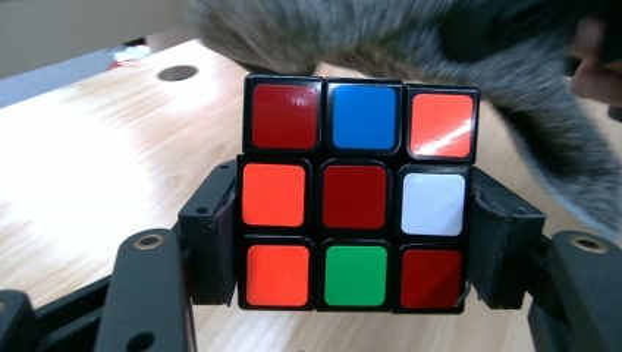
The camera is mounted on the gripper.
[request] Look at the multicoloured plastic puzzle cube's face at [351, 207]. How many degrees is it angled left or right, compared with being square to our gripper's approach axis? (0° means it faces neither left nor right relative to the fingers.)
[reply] Left by 3°
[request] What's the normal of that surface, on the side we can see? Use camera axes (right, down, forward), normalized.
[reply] x=-0.05, y=-0.03, z=-1.00
